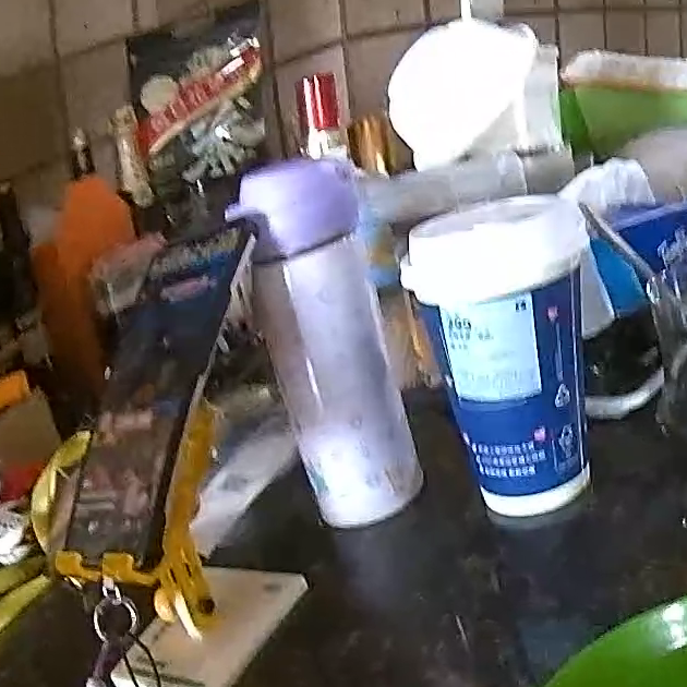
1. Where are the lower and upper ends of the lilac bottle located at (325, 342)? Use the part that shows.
(374, 524) and (293, 158)
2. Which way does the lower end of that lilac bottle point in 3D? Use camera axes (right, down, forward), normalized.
x=0.25, y=0.93, z=0.26
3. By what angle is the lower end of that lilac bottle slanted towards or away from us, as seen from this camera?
15° away
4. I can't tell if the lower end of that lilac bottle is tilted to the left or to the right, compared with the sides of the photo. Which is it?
right
